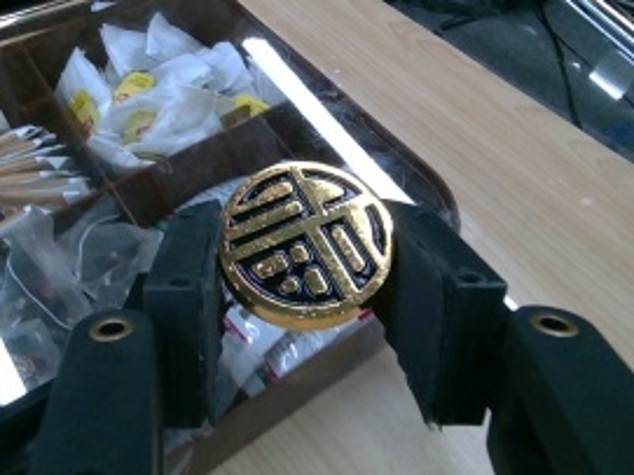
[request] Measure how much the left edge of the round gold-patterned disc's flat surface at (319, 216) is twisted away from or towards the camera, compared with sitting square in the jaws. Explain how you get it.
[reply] Normal (right, down, forward): x=-0.02, y=-0.48, z=-0.88
Line between the fingertips: x=0.99, y=0.00, z=0.12
Result: Away from the camera by 8°.
